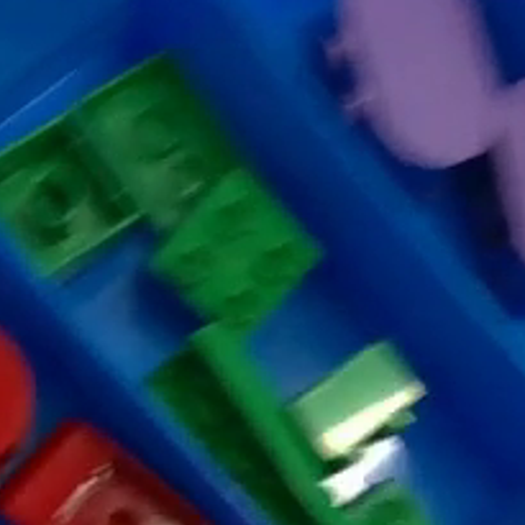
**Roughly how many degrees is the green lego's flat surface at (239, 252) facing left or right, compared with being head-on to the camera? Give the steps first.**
Normal (right, down, forward): (0.19, -0.02, -0.98)
Result: Right by 10 degrees

